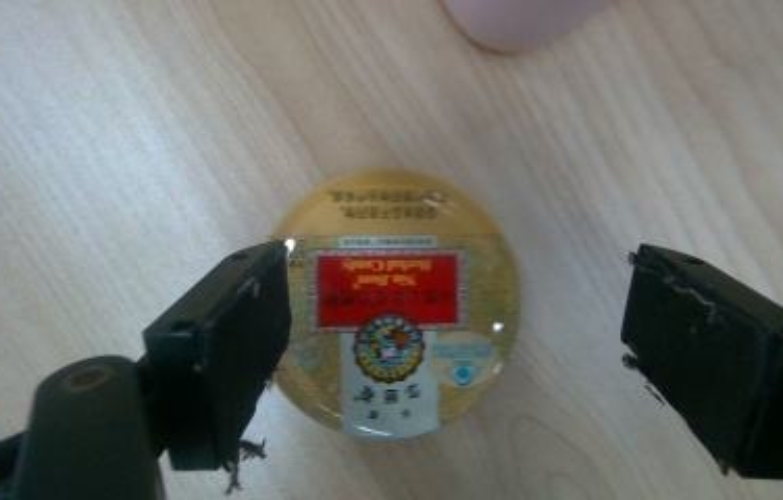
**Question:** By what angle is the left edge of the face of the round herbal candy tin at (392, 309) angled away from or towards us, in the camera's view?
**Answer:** 3° towards

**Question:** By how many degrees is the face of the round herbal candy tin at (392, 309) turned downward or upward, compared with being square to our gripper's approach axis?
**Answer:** 19° up

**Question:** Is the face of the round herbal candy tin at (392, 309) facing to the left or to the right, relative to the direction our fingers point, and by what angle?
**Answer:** 6° right

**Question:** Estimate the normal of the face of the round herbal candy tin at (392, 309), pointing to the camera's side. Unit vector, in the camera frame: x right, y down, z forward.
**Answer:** x=0.06, y=-0.03, z=-1.00

